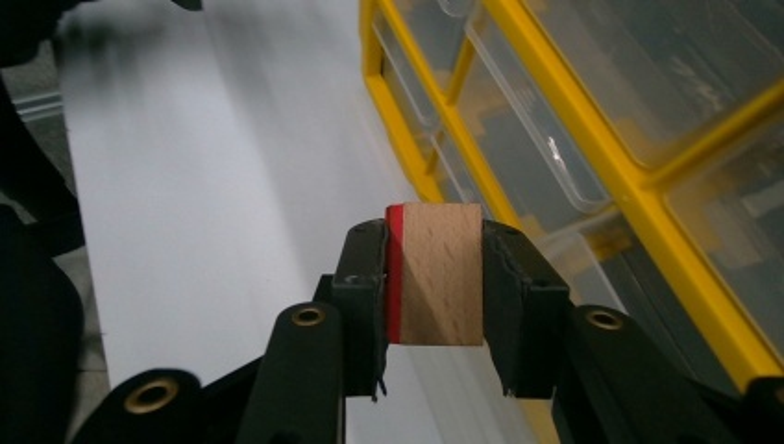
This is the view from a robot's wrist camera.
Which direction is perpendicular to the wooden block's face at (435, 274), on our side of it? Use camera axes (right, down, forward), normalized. (-0.05, -0.22, -0.97)
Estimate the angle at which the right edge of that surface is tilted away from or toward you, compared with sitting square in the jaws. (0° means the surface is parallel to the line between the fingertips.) Toward me by 3°
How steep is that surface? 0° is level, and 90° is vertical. 12°
